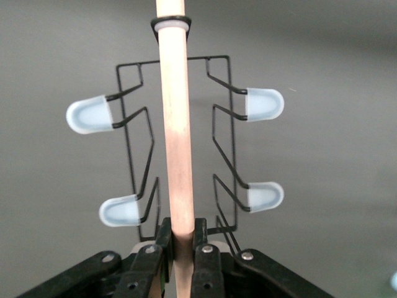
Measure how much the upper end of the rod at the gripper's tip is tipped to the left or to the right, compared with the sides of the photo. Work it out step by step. Ends: upper x=171, y=26; lower x=186, y=297
Result: 3° to the left
